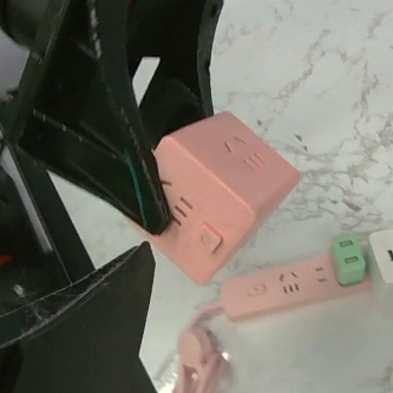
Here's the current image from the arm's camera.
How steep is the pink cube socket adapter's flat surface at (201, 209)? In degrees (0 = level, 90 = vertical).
54°

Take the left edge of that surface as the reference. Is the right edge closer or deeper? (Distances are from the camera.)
closer

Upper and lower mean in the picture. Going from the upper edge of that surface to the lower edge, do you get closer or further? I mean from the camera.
further

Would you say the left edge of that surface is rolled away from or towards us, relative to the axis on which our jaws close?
away from us

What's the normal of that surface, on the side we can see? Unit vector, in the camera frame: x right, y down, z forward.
x=-0.50, y=0.34, z=-0.80

